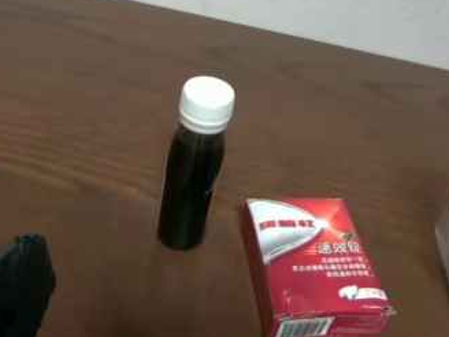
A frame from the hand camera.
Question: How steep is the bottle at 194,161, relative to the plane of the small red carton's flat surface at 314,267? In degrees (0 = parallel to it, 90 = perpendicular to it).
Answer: 85°.

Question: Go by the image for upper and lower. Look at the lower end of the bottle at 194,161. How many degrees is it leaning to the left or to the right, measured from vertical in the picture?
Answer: Left by 11°.

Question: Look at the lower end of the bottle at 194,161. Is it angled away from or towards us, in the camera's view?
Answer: Away.

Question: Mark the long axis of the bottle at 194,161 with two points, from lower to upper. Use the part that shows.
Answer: 177,250 and 211,77

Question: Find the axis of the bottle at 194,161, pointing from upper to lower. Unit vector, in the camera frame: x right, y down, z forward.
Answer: [-0.18, 0.74, 0.65]

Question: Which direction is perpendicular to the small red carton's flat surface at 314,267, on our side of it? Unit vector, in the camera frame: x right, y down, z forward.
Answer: [0.11, -0.70, -0.70]

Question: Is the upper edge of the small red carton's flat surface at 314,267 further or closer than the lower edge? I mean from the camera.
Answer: Further.

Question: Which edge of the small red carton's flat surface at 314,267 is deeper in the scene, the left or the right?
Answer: Right.

